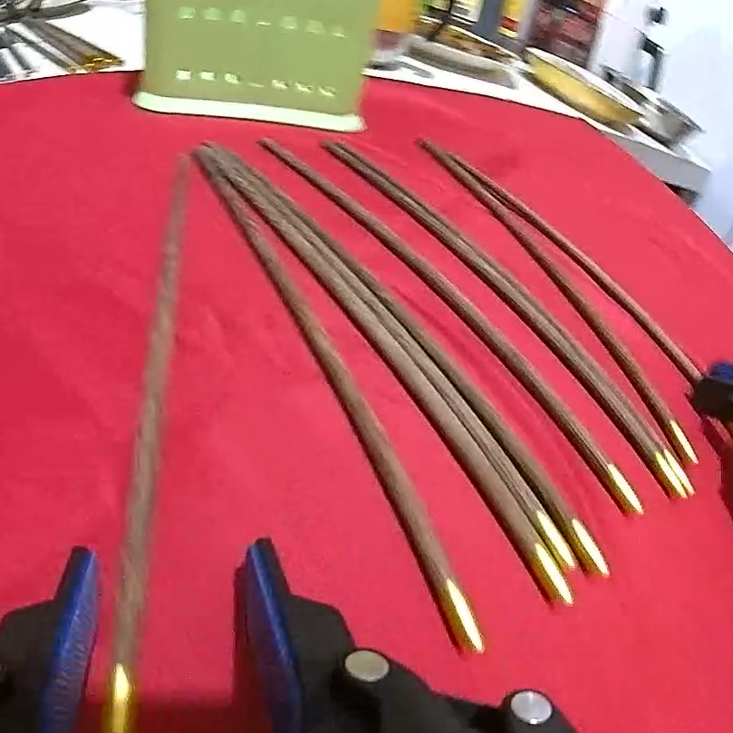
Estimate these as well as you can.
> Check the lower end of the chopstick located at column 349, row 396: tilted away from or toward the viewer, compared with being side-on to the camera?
Toward the viewer.
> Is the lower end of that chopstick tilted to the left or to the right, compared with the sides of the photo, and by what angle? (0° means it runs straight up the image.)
29° to the right.
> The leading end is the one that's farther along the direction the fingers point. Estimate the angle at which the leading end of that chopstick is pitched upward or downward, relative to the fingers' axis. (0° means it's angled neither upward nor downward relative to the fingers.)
39° upward.
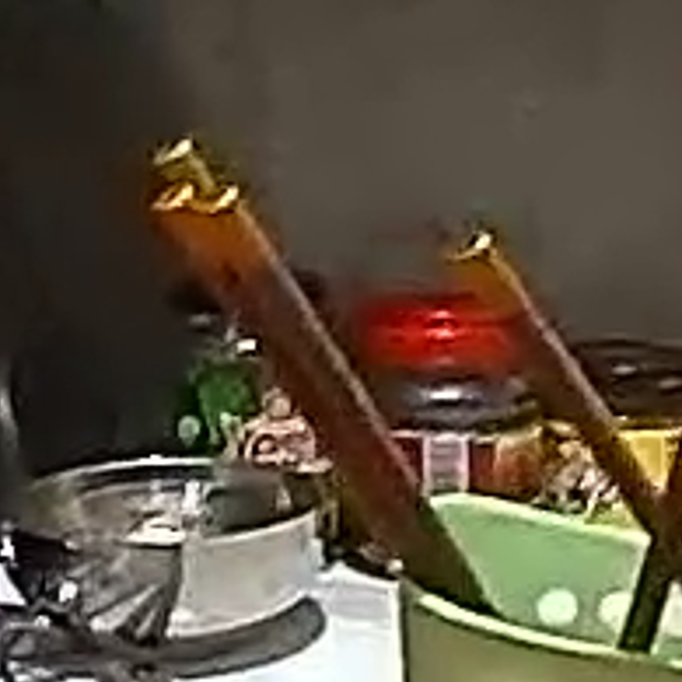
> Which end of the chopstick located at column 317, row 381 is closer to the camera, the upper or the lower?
The upper end.
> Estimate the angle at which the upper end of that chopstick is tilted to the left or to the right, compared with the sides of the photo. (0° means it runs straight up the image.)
33° to the left.
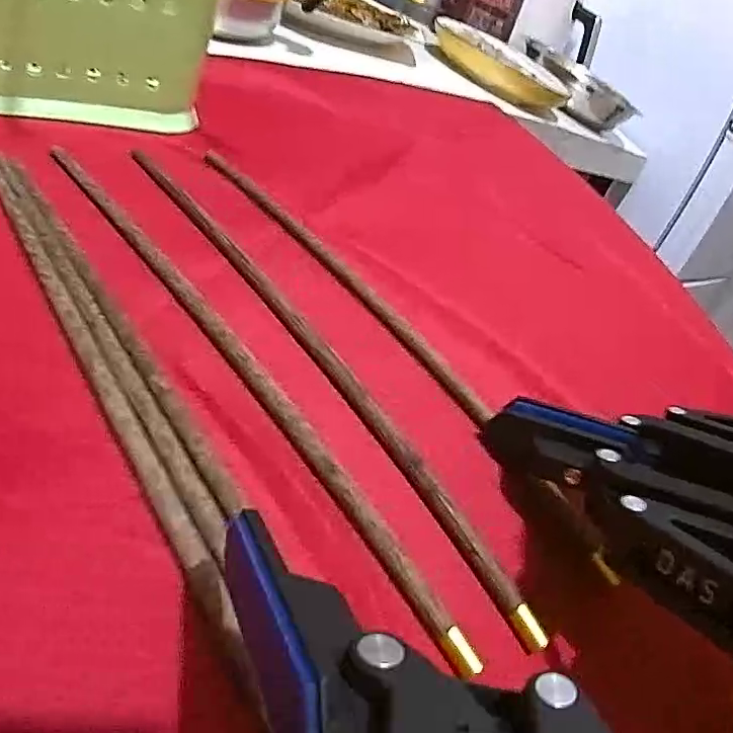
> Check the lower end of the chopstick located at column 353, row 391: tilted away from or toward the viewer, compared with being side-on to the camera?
Toward the viewer.
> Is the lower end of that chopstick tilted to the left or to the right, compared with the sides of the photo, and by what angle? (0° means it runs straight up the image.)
39° to the right.
